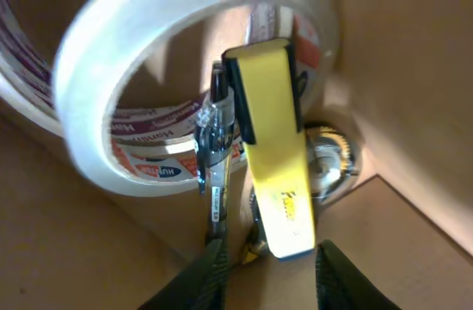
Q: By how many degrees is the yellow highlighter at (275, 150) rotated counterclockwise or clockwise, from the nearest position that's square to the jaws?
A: 11° CCW.
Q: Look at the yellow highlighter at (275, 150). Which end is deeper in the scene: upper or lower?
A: Lower.
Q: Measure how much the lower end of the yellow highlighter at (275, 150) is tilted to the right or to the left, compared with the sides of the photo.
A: 12° right.
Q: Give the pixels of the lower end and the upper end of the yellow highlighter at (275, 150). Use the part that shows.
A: (296, 256) and (253, 43)
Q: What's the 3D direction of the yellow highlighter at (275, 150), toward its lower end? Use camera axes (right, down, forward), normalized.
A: x=0.24, y=0.78, z=0.58
